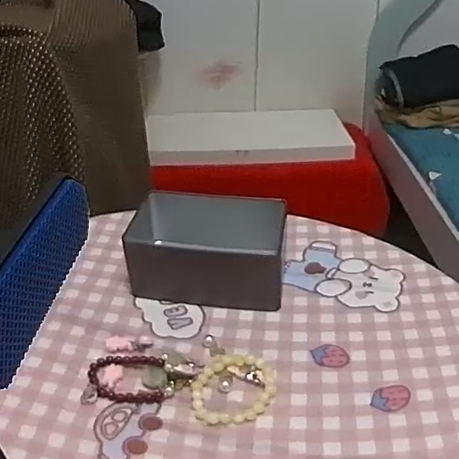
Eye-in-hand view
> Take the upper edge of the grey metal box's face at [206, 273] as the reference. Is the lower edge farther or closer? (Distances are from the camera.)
farther
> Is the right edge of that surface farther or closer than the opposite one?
closer
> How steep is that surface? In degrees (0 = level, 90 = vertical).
89°
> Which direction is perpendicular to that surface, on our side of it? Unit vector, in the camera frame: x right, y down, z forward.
[-0.15, 0.55, -0.82]
